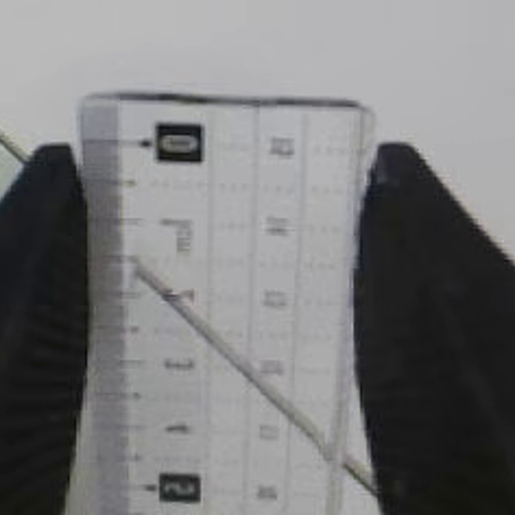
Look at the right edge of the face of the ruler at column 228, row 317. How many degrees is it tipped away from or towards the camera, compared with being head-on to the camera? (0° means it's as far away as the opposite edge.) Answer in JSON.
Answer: {"direction": "towards", "degrees": 2}
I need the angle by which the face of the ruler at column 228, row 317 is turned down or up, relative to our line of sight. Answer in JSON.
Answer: {"direction": "down", "degrees": 44}
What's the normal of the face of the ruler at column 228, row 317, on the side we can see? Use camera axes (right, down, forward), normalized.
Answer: [0.00, 0.65, -0.76]
